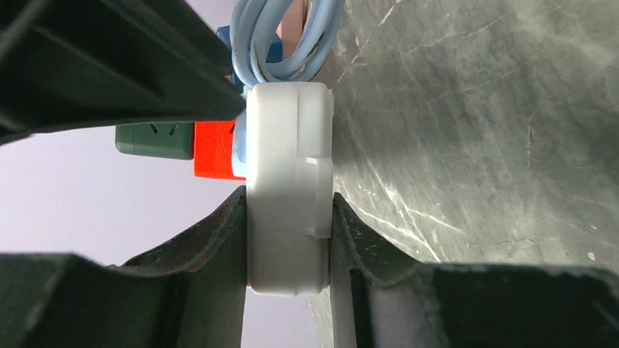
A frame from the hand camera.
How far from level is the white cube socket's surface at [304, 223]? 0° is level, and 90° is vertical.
72 degrees
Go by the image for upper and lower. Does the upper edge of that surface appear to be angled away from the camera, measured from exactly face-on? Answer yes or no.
No
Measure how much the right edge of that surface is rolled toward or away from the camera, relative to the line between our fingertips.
3 degrees toward
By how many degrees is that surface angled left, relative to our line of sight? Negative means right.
4
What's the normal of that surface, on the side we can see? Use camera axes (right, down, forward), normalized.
(-0.06, 0.09, -0.99)
